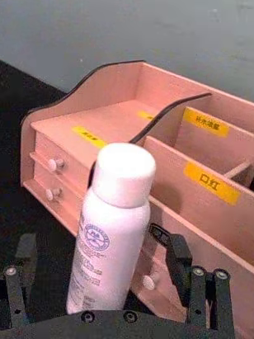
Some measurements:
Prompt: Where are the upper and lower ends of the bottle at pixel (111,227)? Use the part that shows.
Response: (130,143) and (90,320)

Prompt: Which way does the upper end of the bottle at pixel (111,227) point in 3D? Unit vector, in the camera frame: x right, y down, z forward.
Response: x=0.20, y=-0.86, z=-0.48

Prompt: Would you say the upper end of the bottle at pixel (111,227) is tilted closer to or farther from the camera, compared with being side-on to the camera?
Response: closer

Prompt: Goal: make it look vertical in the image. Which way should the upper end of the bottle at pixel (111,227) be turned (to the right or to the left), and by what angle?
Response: turn it left by 13 degrees

